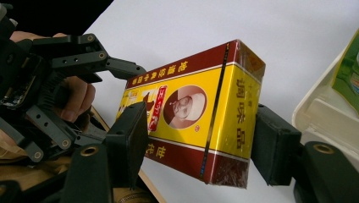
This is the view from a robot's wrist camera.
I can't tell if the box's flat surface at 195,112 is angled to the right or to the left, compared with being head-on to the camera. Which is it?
Left
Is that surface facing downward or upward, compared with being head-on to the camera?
Up
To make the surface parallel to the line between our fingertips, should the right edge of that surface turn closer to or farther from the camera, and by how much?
Turn it farther from the camera by 49°
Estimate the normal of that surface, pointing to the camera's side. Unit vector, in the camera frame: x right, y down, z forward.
[-0.75, -0.28, -0.60]
